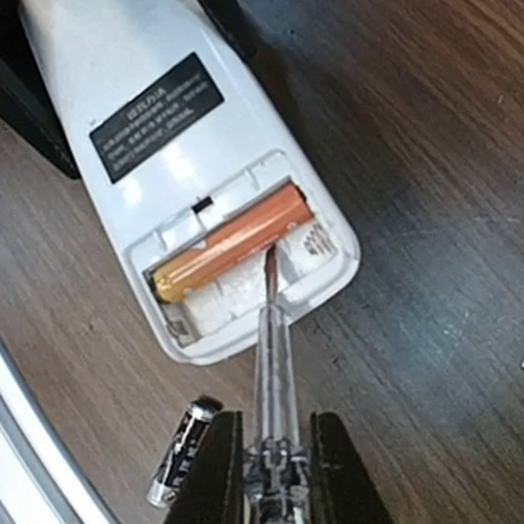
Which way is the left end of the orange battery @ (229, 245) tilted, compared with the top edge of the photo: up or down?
Down.
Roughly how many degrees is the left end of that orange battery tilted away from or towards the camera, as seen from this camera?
Away by 17 deg.
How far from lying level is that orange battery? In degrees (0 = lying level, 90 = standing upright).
11 deg.
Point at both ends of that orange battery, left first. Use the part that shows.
(155, 292) and (303, 197)
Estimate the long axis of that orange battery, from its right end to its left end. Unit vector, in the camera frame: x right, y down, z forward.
[-0.82, 0.52, 0.25]
